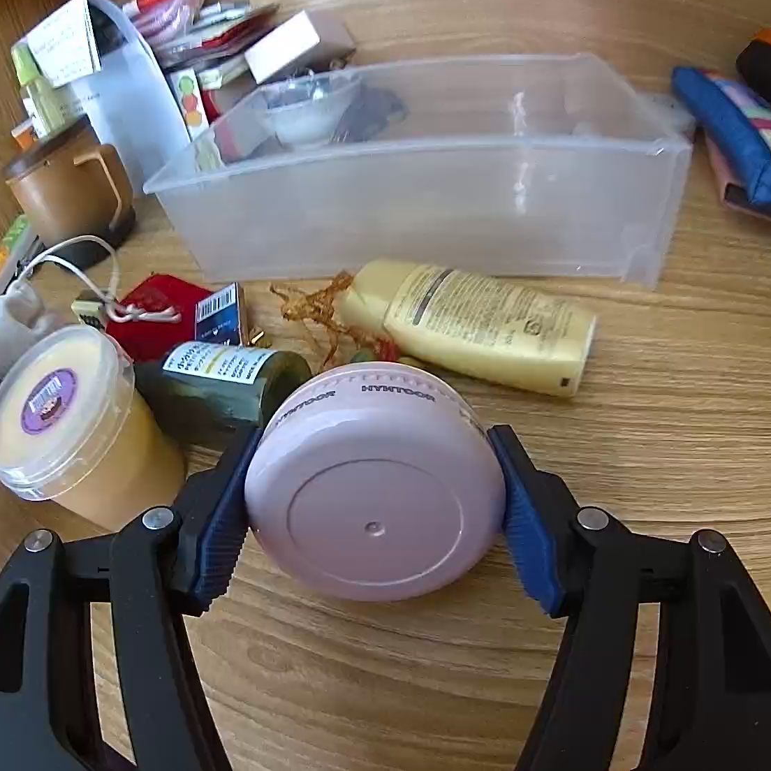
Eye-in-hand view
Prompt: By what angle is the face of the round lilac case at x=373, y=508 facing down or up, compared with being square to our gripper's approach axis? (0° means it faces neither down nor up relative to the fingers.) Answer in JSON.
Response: {"direction": "up", "degrees": 2}

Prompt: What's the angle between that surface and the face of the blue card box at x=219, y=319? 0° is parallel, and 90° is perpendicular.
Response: 54 degrees

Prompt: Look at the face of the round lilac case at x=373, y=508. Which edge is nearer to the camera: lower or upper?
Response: Upper

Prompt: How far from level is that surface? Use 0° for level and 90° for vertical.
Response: 57 degrees

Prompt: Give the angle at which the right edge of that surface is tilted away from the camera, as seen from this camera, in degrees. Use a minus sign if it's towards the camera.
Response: 0

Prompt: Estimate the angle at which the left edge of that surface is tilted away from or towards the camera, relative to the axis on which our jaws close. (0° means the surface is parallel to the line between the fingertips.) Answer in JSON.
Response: {"direction": "away", "degrees": 1}

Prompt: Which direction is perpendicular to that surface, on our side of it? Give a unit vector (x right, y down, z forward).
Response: (0.02, 0.36, -0.93)

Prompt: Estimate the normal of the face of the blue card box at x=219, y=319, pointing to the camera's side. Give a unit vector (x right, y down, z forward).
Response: (-0.31, -0.48, -0.82)

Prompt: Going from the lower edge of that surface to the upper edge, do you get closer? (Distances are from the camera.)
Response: No

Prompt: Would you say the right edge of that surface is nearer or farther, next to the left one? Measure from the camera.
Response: Nearer

